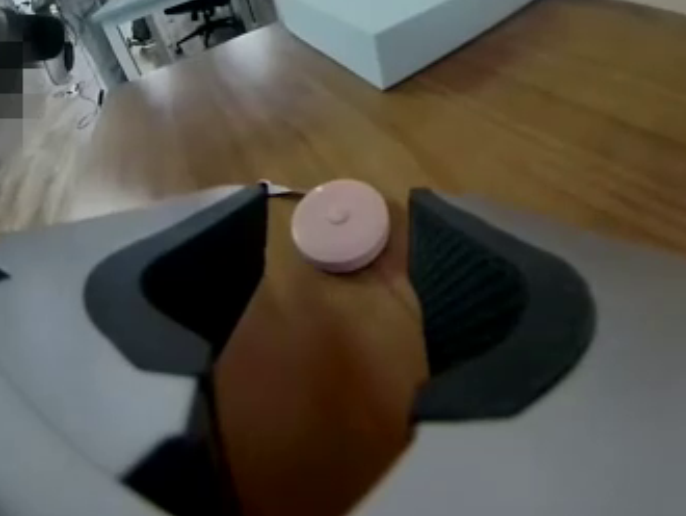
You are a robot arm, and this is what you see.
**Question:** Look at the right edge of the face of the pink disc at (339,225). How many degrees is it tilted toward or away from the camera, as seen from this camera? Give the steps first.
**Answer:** Normal (right, down, forward): (-0.19, -0.43, -0.88)
Result: Toward the camera by 13°

